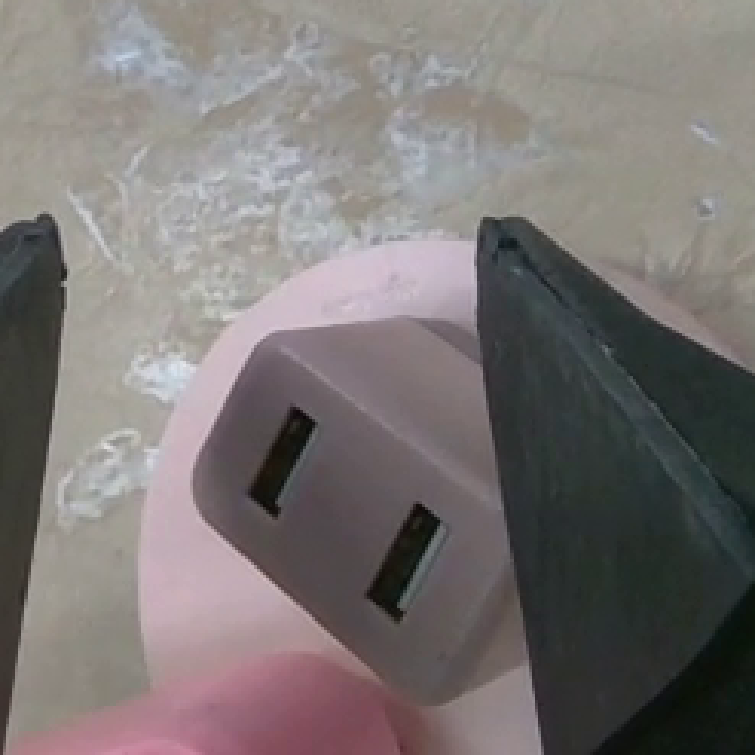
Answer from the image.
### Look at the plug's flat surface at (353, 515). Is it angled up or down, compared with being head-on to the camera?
down

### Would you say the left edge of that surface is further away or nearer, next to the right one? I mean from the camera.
further away

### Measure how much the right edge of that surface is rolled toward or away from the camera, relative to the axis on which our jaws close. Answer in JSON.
{"direction": "toward", "degrees": 30}

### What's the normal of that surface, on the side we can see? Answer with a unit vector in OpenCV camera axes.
x=-0.44, y=0.15, z=-0.89

